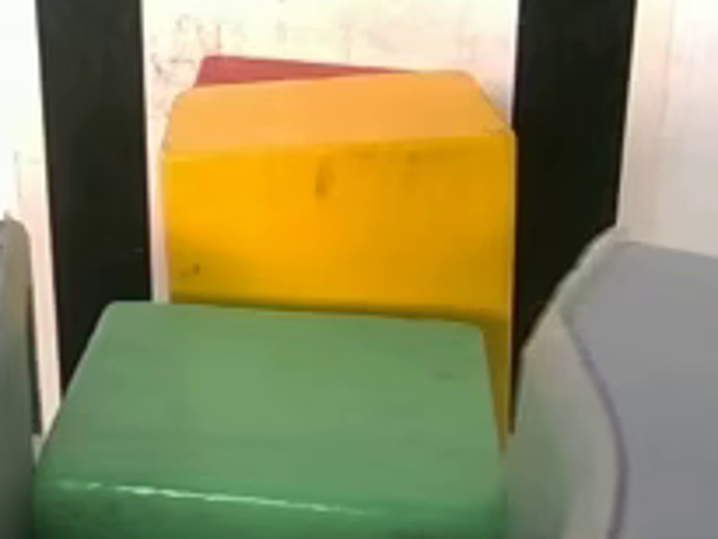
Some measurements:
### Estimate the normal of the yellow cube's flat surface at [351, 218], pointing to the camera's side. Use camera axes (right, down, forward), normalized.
x=0.07, y=0.21, z=-0.97

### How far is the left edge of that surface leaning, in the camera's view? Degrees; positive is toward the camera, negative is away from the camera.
4

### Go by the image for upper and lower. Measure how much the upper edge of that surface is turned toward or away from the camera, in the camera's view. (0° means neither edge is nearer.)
10° toward the camera

